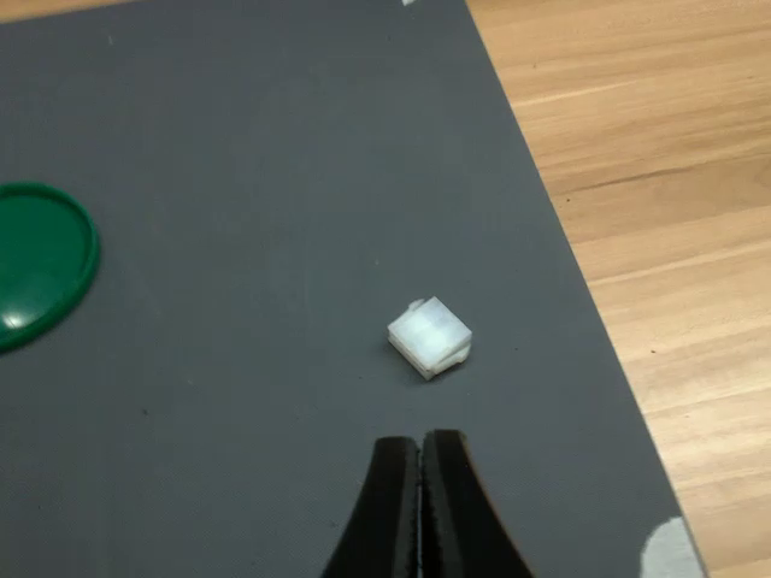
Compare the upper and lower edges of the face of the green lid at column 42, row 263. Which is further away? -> the upper edge
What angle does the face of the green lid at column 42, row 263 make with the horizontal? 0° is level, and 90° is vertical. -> 1°
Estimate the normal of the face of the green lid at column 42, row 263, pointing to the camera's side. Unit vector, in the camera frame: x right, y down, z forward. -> [-0.04, -0.53, -0.85]
